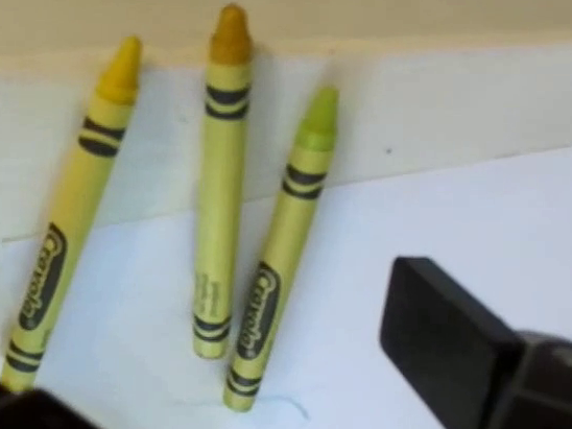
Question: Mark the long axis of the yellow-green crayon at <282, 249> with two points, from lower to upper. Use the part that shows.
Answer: <235, 409> and <330, 86>

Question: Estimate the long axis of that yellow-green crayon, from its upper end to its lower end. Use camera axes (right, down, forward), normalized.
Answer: (-0.23, 0.84, 0.49)

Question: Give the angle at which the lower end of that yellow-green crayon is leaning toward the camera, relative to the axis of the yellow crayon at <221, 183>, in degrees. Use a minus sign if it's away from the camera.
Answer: 7

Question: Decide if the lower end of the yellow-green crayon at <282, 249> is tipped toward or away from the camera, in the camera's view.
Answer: Away

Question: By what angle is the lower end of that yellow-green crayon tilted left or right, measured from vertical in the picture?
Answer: Left by 16 degrees

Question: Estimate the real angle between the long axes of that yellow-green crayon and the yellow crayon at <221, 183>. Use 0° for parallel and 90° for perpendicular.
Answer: 9 degrees

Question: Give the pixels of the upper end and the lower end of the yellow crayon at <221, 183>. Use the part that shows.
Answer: <235, 4> and <208, 358>

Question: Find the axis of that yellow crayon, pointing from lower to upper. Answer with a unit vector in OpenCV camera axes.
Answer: (0.11, -0.80, -0.58)

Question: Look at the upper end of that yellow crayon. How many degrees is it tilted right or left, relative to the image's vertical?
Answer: Right by 4 degrees

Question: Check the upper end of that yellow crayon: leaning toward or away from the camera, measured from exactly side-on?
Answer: Toward

